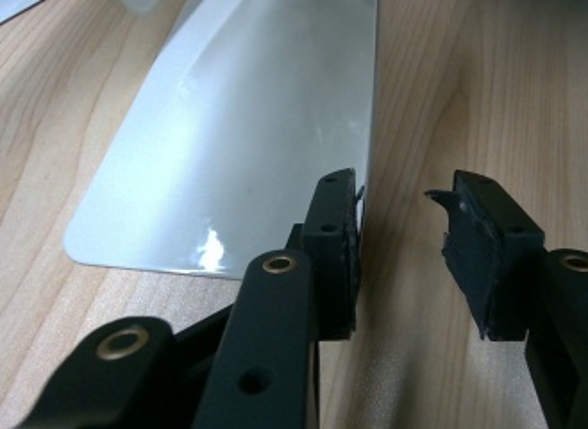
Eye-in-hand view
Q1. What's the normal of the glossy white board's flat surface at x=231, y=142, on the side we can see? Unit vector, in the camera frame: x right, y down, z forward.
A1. x=-0.16, y=-0.47, z=-0.87

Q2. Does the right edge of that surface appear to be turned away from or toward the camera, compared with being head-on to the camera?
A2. Toward

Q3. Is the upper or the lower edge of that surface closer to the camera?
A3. Lower

